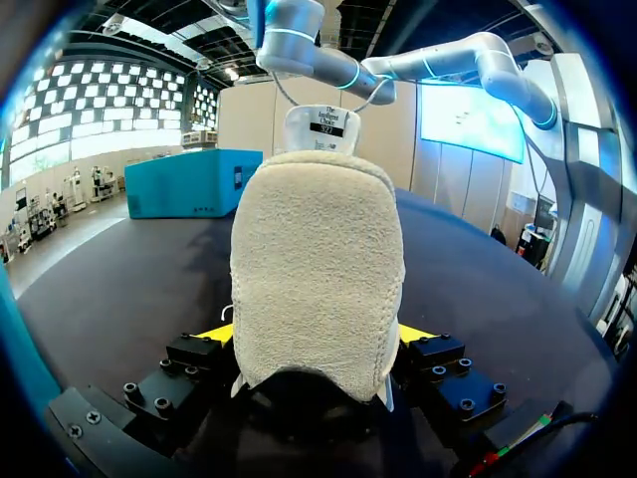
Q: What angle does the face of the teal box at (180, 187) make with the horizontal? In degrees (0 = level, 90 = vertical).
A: 88 degrees
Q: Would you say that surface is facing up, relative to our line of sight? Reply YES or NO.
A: NO
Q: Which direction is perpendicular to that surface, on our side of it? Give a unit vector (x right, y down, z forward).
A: (0.03, 0.42, -0.91)
